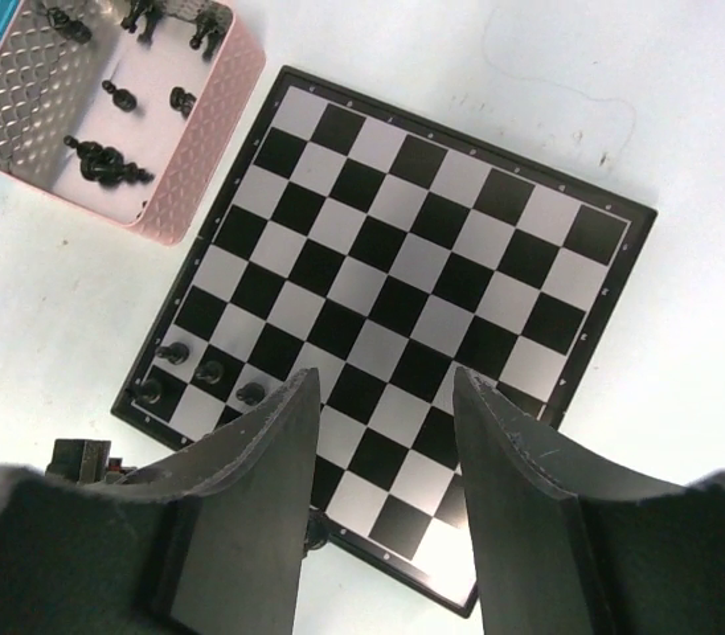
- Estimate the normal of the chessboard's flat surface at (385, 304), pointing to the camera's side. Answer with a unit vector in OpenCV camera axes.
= x=-0.20, y=-0.11, z=-0.97
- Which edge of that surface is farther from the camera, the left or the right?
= Left
